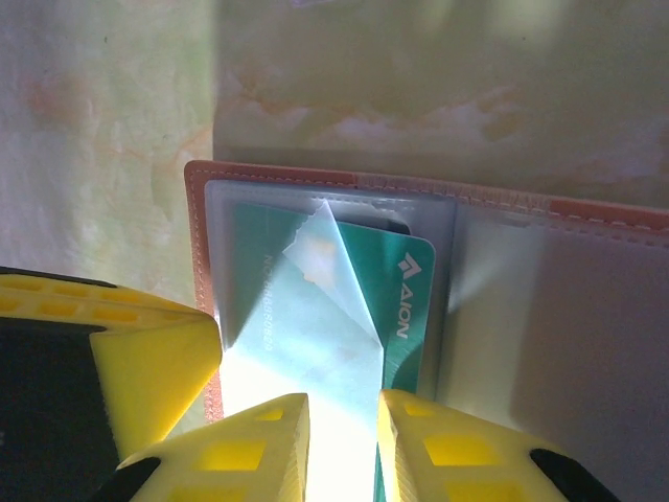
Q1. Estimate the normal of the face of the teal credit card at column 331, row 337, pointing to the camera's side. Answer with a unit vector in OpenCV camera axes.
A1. x=-0.55, y=0.24, z=-0.80

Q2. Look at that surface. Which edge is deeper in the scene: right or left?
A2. The left edge

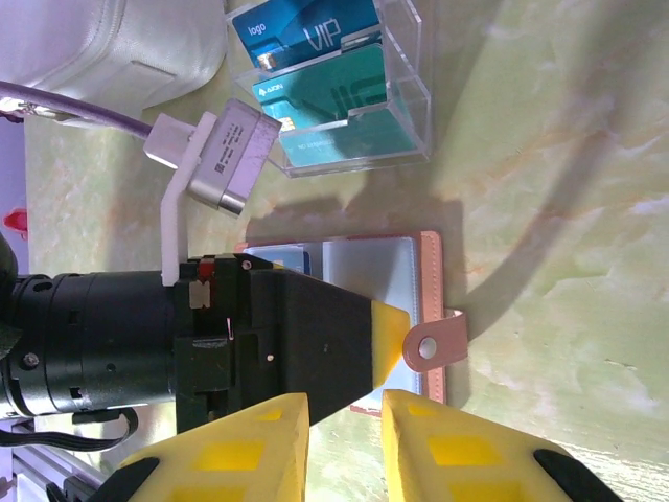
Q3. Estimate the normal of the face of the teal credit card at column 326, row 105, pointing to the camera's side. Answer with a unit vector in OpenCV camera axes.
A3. x=-0.44, y=0.69, z=-0.58

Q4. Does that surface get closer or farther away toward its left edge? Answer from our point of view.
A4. Farther away

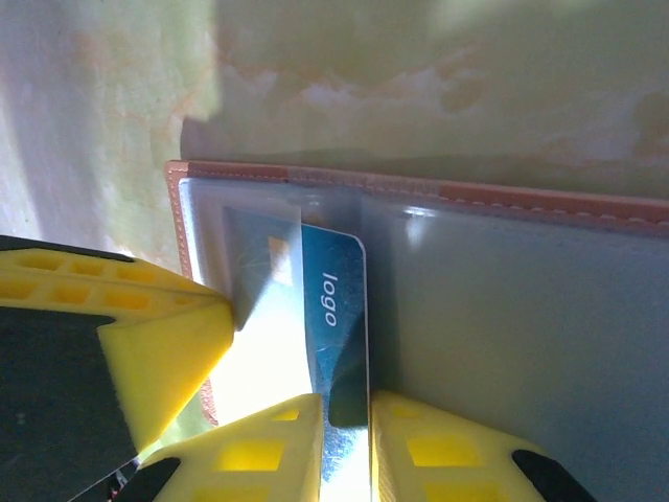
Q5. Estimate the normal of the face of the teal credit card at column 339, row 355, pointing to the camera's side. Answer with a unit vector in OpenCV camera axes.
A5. x=-0.64, y=0.24, z=-0.73

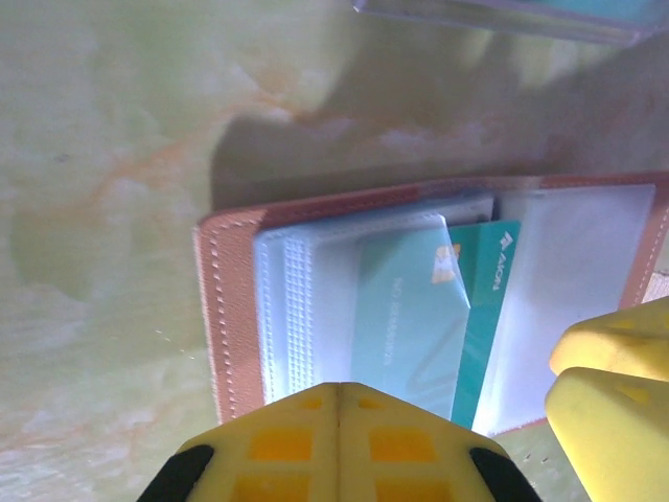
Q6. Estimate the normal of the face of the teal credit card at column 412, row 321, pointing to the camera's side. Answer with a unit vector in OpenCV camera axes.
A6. x=0.44, y=0.34, z=-0.83

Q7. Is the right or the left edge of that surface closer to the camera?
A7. The left edge

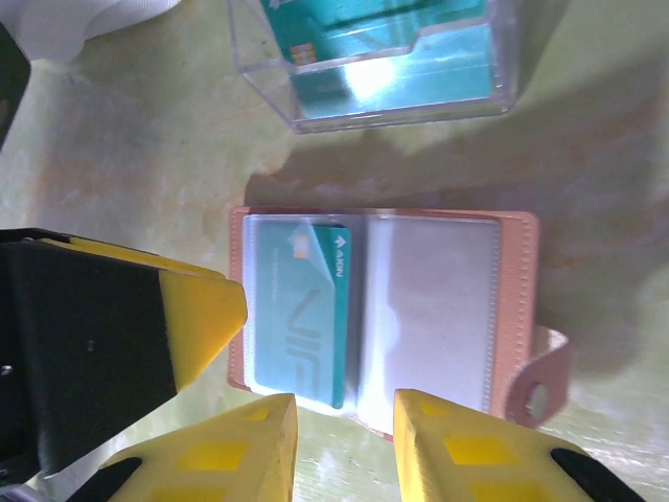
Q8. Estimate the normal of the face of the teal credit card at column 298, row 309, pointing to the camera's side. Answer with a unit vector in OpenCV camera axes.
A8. x=-0.54, y=0.07, z=-0.84

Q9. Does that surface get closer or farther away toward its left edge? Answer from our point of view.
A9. Farther away

